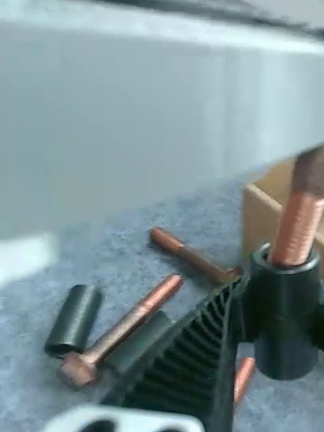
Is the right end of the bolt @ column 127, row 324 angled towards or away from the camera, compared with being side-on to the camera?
away from the camera

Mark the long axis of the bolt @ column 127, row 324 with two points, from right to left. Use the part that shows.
column 180, row 276 and column 67, row 380

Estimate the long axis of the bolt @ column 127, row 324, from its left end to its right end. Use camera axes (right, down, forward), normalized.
x=0.66, y=-0.50, z=0.56

